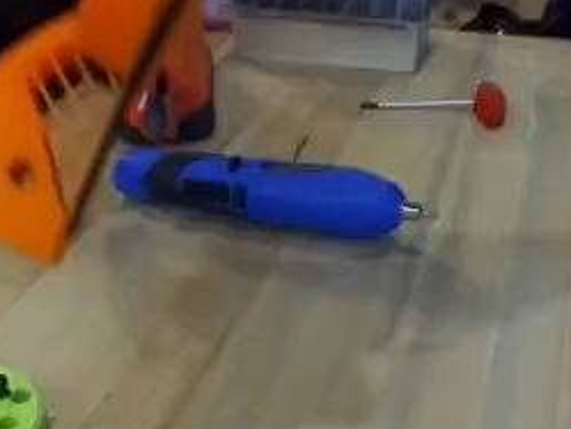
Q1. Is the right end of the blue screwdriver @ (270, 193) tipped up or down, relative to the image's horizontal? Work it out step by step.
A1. Ends: right (424, 218); left (114, 168)
Result: Down.

